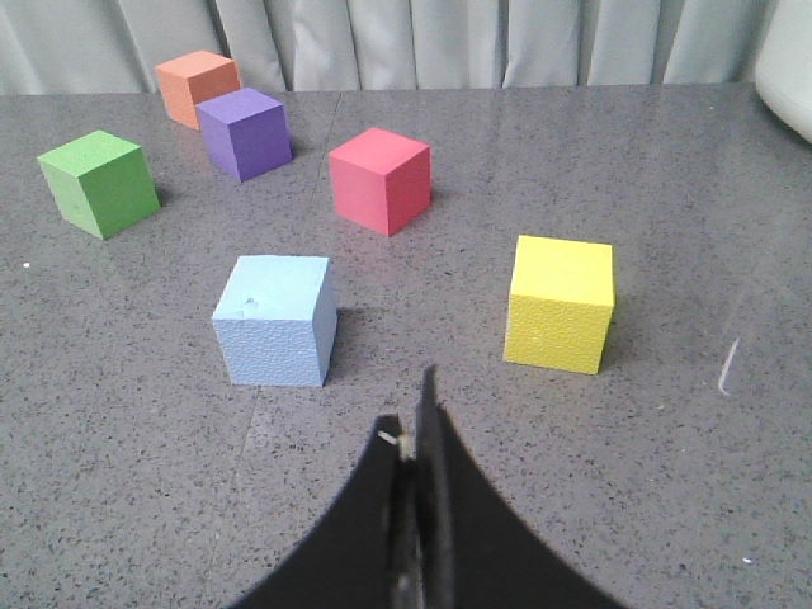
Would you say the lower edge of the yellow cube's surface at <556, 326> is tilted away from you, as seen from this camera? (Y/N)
Y
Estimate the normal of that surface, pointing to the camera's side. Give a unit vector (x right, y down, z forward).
(-0.23, 0.66, -0.71)
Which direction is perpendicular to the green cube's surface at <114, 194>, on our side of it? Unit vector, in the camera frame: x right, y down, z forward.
(0.82, 0.37, -0.44)
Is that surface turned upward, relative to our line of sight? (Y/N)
N
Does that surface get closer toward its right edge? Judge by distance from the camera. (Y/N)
N
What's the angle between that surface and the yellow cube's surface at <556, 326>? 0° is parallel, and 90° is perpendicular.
68 degrees
